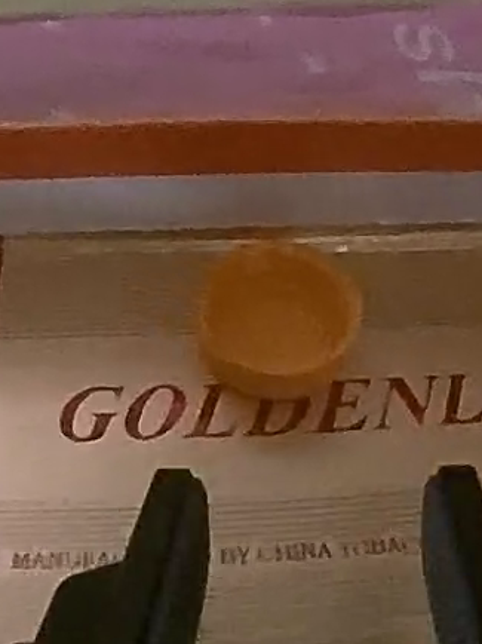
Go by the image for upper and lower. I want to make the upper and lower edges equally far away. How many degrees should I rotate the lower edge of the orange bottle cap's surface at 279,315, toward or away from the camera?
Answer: Turn it 24° away from the camera
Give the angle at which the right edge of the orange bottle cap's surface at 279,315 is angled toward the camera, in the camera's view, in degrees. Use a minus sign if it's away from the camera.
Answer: -4
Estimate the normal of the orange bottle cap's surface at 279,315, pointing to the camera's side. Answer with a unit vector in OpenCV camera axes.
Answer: x=0.02, y=-0.40, z=-0.92
